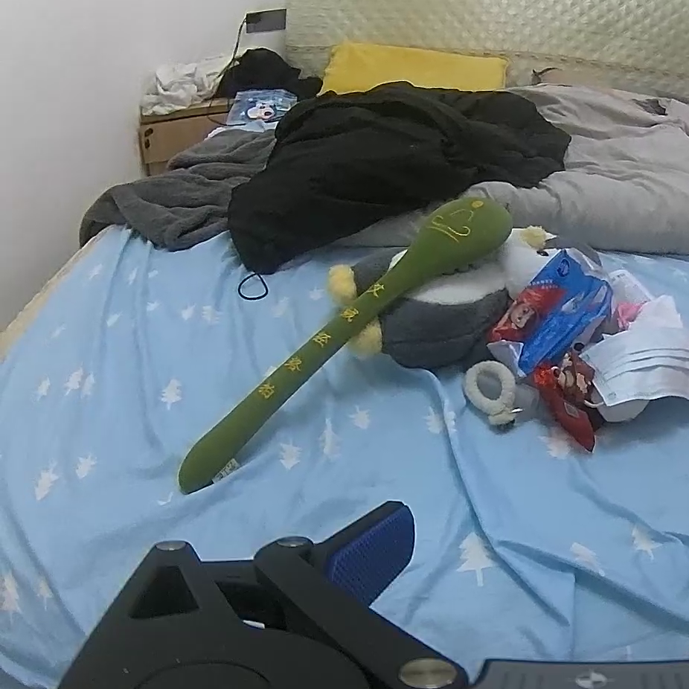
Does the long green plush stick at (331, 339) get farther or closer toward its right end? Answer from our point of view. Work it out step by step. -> Ends: right (500, 203); left (178, 489)
Axis, left to right (right, down, forward): x=0.74, y=-0.63, z=0.23
Result: Farther
